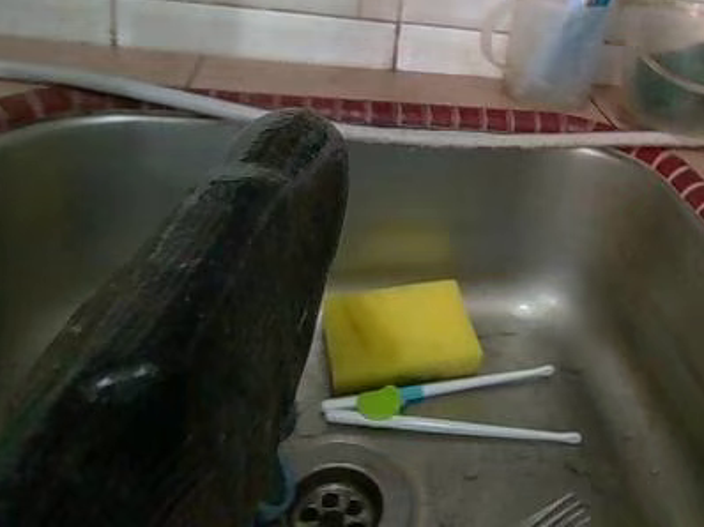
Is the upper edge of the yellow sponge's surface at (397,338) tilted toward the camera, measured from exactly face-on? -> no
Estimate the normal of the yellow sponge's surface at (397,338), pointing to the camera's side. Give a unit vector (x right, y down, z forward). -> (0.03, -0.60, -0.80)
